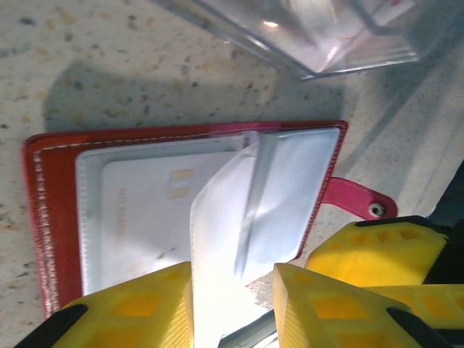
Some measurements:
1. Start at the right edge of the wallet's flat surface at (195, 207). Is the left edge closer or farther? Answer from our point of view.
closer
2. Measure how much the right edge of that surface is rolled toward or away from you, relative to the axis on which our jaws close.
38 deg away
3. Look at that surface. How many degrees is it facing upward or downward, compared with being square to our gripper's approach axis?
7 deg down
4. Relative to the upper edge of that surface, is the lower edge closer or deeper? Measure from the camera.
deeper
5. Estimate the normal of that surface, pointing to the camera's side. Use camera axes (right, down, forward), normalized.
x=0.60, y=0.45, z=-0.66
